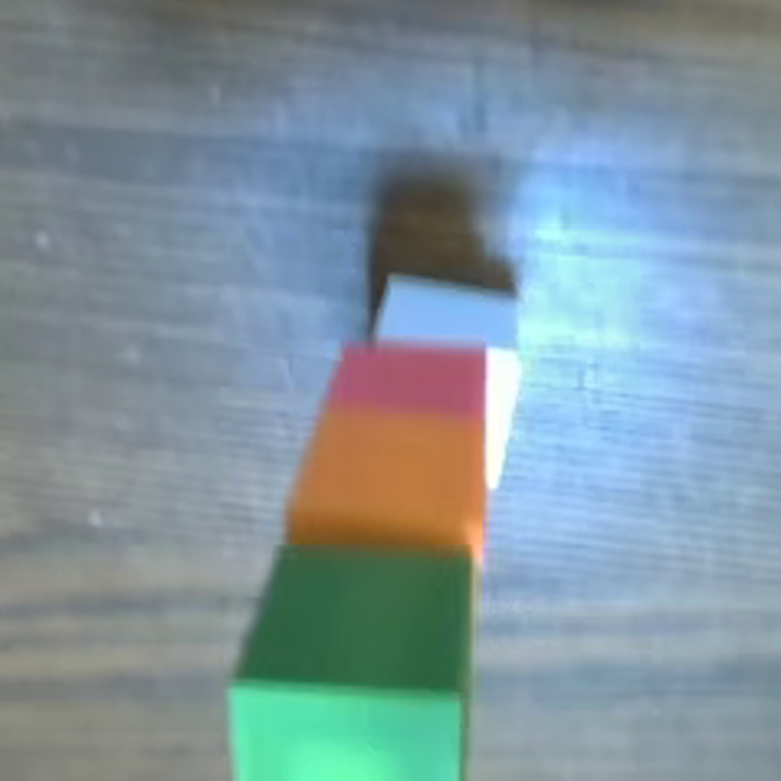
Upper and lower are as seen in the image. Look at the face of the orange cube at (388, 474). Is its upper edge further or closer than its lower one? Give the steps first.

Normal (right, down, forward): x=0.01, y=-0.86, z=-0.51
Result: Further.

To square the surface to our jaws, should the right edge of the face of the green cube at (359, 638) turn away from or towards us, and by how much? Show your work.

Normal (right, down, forward): x=-0.04, y=-0.84, z=-0.55
Line between the fingertips: x=1.00, y=0.03, z=-0.04
Result: Turn it 3° away from us.

